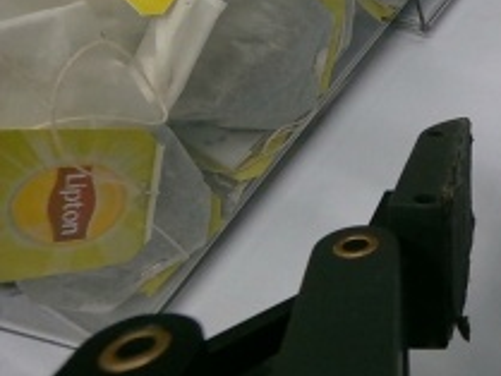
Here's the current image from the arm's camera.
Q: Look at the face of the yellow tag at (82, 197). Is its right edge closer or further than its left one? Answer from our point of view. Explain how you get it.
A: Normal (right, down, forward): [0.45, 0.43, -0.78]
Result: further
